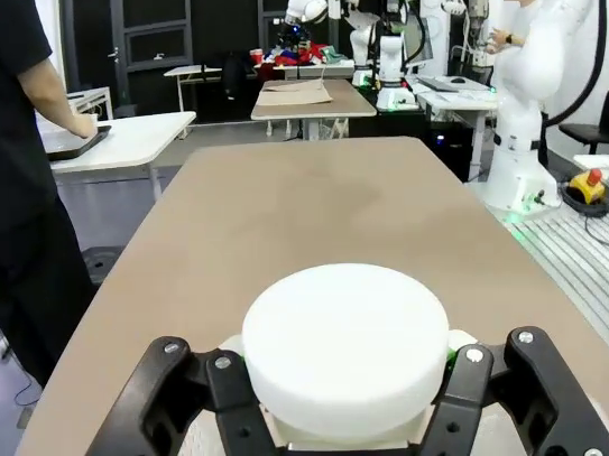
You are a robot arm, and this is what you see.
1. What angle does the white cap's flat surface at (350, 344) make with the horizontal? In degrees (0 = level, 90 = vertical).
3 degrees
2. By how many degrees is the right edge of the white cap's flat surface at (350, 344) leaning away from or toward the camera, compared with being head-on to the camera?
toward by 3 degrees
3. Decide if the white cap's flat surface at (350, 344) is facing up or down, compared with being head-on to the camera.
up
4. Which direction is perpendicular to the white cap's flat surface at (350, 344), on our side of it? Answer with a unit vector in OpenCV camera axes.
[-0.10, -0.86, -0.50]
